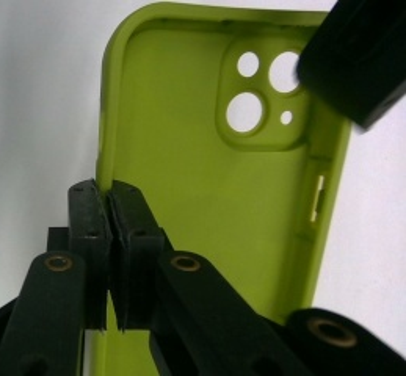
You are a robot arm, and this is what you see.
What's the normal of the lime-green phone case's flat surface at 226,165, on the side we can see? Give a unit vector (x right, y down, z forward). x=0.27, y=0.24, z=-0.93
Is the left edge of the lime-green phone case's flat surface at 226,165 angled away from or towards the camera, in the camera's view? Towards
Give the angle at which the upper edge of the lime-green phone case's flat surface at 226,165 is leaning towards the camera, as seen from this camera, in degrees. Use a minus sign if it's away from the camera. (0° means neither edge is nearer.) 11
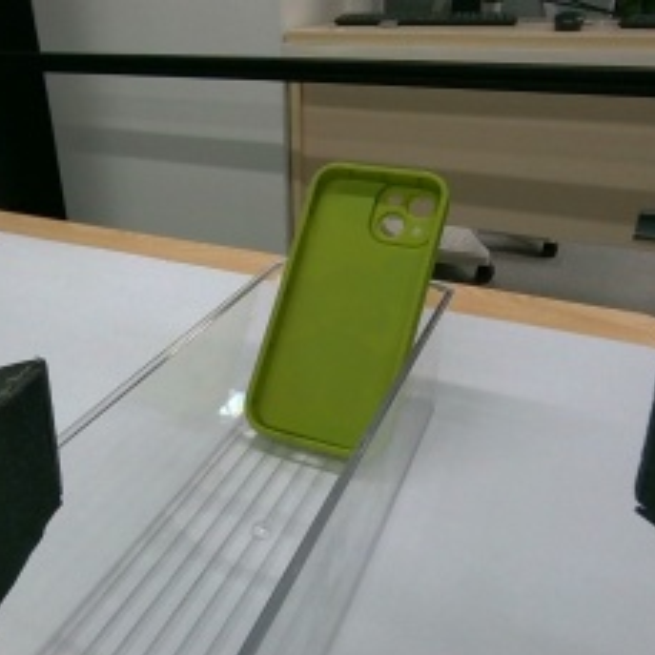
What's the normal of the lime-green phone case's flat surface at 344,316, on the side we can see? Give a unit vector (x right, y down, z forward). x=-0.24, y=-0.29, z=-0.93
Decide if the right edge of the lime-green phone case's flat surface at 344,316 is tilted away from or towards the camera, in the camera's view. Towards
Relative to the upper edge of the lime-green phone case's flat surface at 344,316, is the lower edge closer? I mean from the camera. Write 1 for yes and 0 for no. 1
